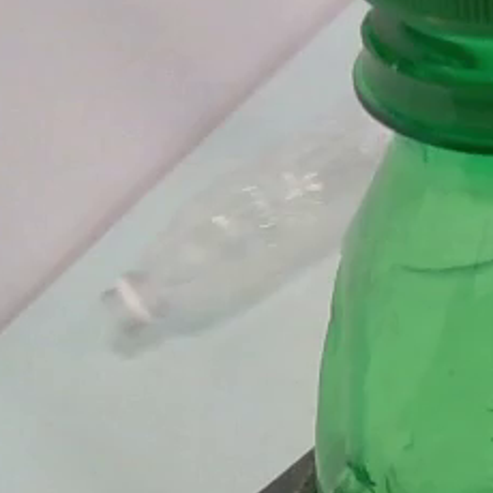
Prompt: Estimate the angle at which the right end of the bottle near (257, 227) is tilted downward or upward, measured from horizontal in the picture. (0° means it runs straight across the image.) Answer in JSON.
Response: {"direction": "up", "degrees": 39}

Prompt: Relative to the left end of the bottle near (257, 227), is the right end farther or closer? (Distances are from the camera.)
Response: closer

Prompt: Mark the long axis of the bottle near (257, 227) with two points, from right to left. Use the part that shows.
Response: (383, 127) and (125, 333)

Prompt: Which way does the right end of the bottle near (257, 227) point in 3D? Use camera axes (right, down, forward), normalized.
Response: (0.75, -0.63, -0.17)

